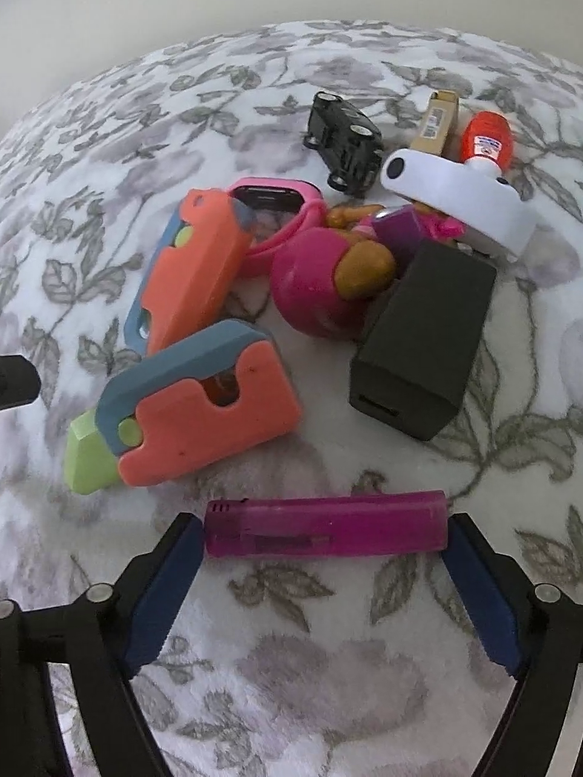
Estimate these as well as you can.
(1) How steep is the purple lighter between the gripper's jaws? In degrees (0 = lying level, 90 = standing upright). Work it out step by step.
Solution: Ends: right [449, 521]; left [204, 527]
Axis, left to right (right, down, forward): x=0.98, y=-0.06, z=-0.18
Up: x=-0.21, y=-0.31, z=-0.93
Result: 1°.
